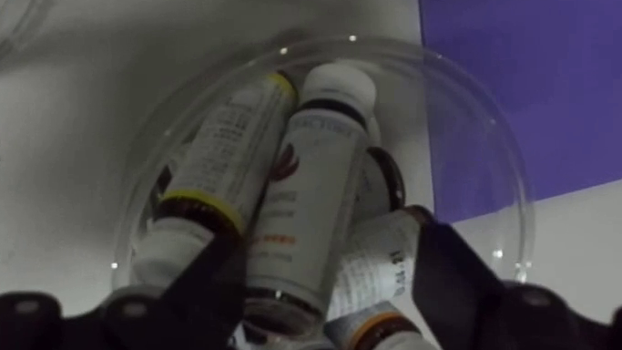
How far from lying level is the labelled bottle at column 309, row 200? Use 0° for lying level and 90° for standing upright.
41 degrees
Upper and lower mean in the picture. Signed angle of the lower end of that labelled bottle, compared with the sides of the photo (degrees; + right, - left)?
-15
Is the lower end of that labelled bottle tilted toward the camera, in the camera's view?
yes
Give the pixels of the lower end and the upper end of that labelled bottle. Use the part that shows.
column 273, row 335 and column 345, row 64
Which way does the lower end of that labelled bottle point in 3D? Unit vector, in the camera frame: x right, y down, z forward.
x=-0.20, y=0.76, z=-0.62
